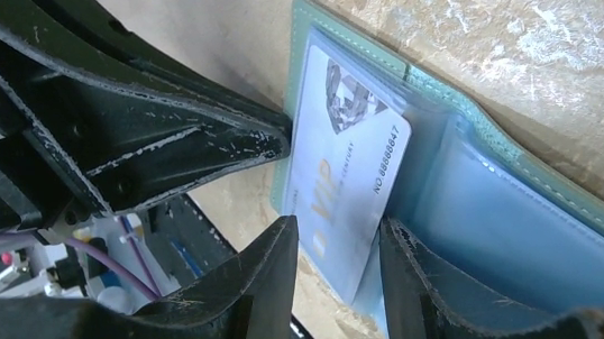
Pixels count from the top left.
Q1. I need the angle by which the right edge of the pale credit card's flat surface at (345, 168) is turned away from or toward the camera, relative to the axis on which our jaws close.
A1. 53° toward the camera

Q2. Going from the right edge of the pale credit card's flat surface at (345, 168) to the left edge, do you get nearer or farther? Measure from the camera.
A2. Farther

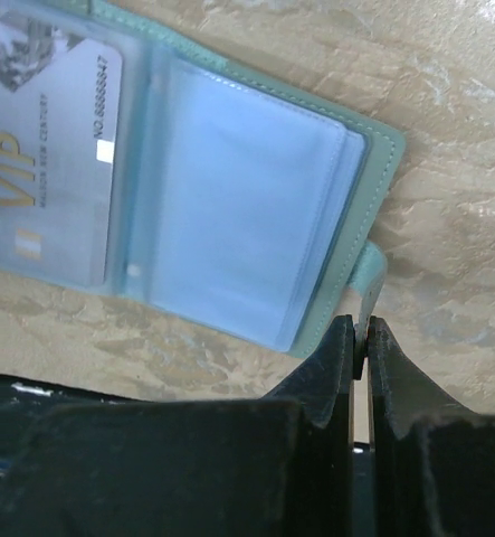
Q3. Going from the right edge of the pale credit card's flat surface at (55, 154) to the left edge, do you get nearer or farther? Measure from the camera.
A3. Farther

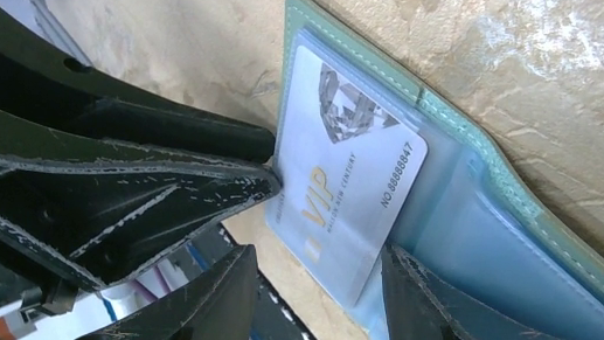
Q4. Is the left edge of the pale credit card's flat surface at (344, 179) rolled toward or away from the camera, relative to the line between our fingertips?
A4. Away from the camera

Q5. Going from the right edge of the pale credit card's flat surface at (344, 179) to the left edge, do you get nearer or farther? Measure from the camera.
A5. Farther

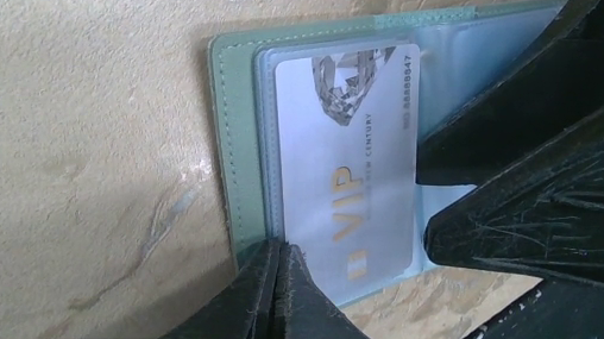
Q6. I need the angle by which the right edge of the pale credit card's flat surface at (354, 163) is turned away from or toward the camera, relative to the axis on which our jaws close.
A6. 27° away from the camera

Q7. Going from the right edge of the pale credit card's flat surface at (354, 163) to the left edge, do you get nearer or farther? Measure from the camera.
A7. Nearer

